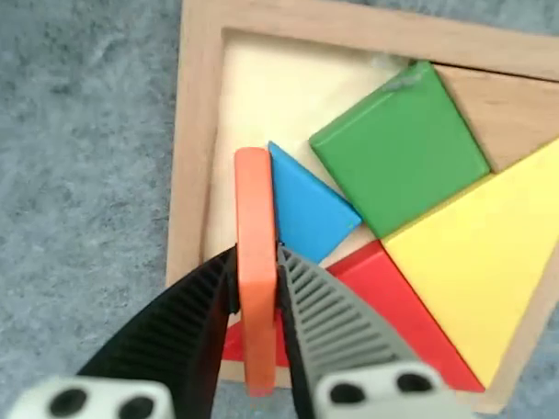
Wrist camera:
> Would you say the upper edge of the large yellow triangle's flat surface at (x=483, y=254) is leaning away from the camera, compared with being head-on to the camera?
no
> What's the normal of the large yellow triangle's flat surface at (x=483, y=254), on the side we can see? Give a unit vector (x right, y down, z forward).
[0.04, 0.40, -0.92]
